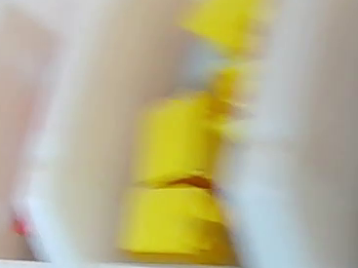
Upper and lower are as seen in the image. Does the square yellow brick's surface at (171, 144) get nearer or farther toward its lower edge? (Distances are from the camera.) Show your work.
Normal (right, down, forward): (-0.59, -0.38, -0.71)
Result: nearer

